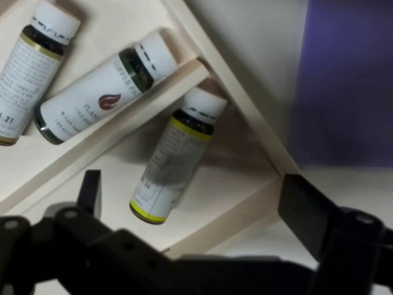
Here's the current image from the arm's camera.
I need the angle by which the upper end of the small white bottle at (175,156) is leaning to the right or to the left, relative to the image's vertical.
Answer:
right by 27 deg
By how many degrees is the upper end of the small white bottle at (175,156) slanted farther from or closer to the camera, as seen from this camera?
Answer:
closer by 19 deg
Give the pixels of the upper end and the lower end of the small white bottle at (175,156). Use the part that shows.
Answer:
(209,91) and (143,220)
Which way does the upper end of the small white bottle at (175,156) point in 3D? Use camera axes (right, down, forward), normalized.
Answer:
[0.45, -0.85, -0.27]
